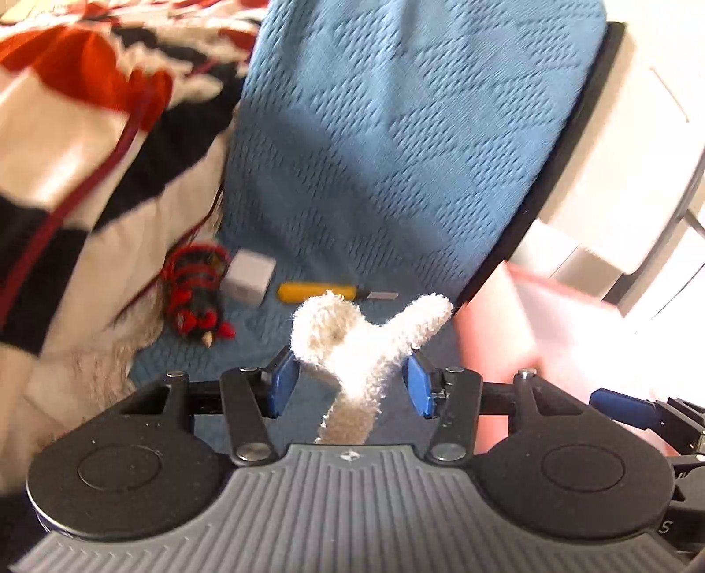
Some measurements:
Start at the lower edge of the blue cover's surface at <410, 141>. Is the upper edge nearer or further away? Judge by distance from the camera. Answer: nearer
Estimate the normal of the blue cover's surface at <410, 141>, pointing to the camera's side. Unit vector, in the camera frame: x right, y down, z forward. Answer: x=-0.06, y=0.62, z=-0.79
